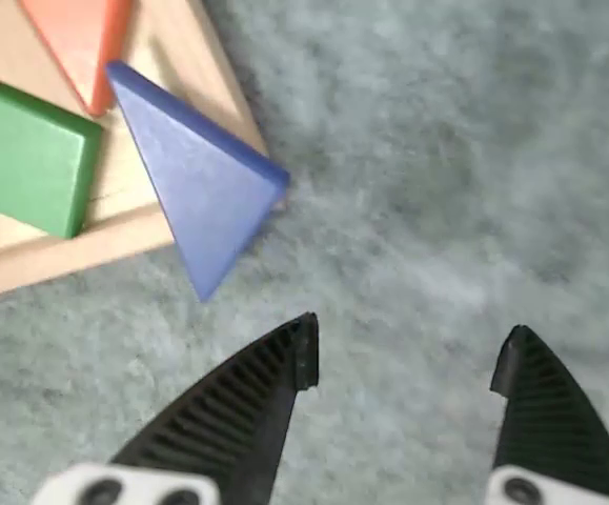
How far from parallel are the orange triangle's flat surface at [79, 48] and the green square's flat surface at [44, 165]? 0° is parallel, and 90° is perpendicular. 2°
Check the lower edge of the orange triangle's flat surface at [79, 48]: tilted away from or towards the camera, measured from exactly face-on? away
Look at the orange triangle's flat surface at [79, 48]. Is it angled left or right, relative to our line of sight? left
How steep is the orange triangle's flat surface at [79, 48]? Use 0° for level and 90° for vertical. 2°
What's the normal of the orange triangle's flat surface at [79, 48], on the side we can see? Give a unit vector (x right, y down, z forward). (-0.11, 0.52, -0.85)
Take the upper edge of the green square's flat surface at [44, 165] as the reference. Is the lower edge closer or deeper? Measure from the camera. deeper
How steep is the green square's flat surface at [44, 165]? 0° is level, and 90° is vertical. 1°
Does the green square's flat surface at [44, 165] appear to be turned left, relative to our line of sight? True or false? true
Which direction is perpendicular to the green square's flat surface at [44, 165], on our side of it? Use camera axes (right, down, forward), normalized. (-0.14, 0.51, -0.85)
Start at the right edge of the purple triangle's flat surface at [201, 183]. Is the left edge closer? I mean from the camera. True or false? false
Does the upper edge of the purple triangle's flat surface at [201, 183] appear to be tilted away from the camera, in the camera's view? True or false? false
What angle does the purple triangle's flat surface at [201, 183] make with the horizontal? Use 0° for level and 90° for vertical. 8°
